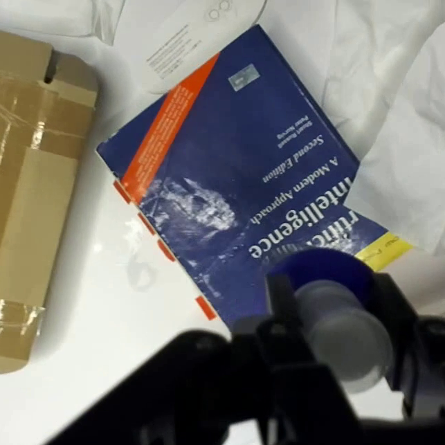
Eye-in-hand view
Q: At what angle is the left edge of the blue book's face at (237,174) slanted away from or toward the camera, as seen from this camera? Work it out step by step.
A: Normal (right, down, forward): (-0.06, 0.02, -1.00)
Result: 2° away from the camera
